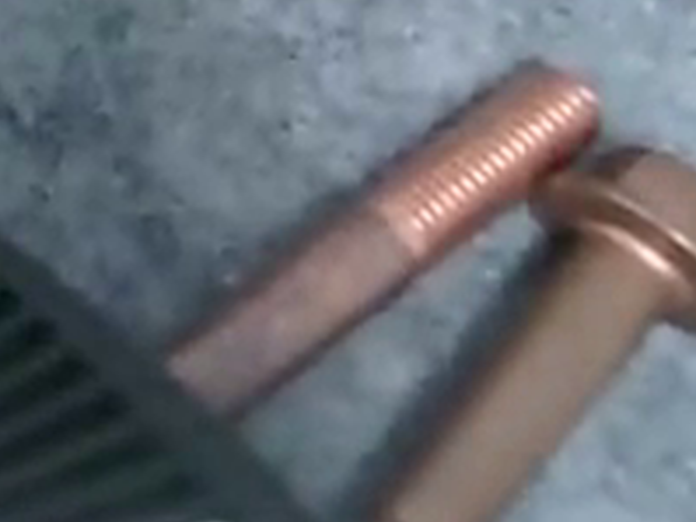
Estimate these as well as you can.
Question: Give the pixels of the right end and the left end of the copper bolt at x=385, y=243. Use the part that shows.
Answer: x=587, y=84 and x=190, y=396

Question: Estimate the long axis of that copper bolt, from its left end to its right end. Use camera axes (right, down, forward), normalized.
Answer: x=0.69, y=-0.56, z=0.46

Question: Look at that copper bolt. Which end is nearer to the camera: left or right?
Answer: the left end

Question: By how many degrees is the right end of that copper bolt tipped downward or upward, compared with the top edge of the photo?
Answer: upward by 38 degrees

